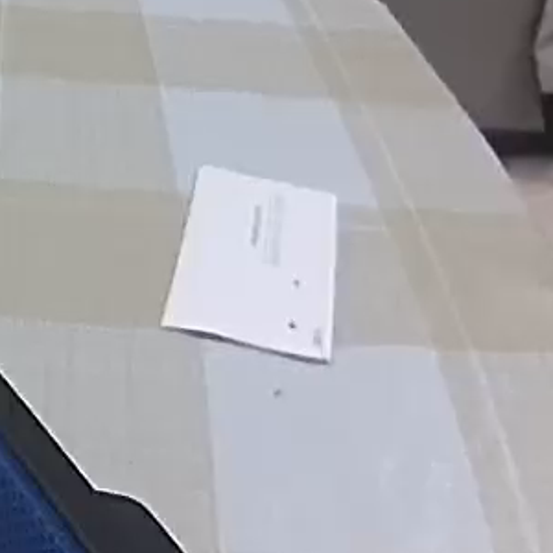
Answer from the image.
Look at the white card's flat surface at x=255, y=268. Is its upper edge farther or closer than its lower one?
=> farther
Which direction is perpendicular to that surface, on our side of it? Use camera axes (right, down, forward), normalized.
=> [0.23, -0.82, -0.52]
